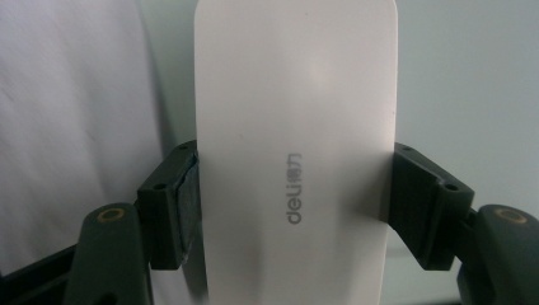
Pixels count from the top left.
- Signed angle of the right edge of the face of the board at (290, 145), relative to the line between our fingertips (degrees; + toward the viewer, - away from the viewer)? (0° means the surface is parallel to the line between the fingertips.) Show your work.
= Normal (right, down, forward): x=0.01, y=0.13, z=-0.99
Line between the fingertips: x=1.00, y=0.01, z=0.01
Result: 0
